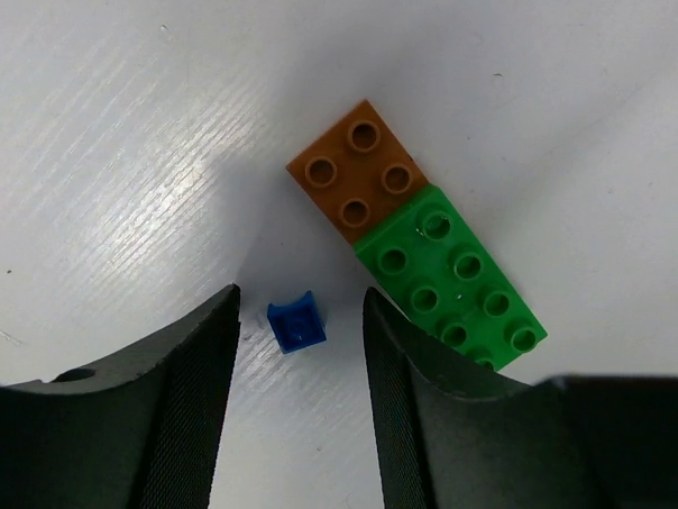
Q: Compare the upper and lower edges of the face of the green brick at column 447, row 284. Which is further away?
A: the lower edge
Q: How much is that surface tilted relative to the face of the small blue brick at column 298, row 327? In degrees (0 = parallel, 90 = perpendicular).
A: 1 degree
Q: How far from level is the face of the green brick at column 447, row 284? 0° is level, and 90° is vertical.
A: 2 degrees
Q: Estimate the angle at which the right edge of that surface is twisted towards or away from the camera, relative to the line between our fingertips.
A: 2 degrees away from the camera
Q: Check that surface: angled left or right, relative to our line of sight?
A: right
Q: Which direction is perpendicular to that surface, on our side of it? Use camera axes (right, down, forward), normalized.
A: [0.07, 0.28, -0.96]
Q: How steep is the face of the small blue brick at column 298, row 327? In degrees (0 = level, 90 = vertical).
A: 3 degrees
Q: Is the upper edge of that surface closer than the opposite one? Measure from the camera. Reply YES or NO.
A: YES
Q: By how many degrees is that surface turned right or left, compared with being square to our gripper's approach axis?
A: 1 degree right
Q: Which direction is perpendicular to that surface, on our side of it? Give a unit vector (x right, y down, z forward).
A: [0.06, 0.28, -0.96]
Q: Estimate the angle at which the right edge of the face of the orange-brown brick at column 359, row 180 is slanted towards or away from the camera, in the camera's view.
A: 3 degrees away from the camera
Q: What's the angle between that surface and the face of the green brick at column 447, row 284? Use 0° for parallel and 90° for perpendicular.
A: 6 degrees
